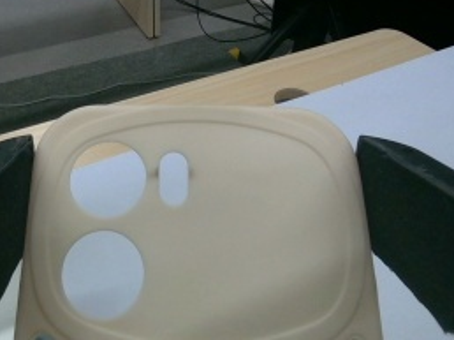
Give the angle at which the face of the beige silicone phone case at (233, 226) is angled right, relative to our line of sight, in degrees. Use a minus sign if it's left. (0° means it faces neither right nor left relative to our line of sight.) 8
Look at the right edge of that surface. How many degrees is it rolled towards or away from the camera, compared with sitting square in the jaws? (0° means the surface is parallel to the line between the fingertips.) 2° towards the camera
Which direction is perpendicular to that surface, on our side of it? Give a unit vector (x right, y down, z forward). (0.13, -0.07, -0.99)
